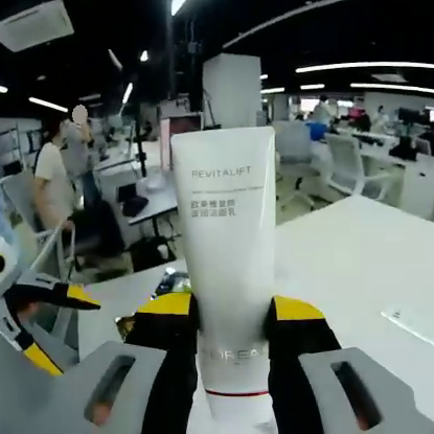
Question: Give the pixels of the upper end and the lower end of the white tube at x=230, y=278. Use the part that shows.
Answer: x=223, y=128 and x=239, y=423

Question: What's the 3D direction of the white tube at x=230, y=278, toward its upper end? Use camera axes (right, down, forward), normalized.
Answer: x=-0.05, y=-0.98, z=-0.18

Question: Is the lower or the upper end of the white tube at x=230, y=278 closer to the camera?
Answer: Upper

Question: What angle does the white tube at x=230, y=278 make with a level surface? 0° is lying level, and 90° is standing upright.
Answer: 74°

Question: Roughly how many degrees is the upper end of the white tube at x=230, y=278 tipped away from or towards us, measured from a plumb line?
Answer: 16° away

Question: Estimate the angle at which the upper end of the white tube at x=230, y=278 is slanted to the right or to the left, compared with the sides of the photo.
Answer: 3° left

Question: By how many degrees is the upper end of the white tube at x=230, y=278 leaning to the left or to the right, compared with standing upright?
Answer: 1° right

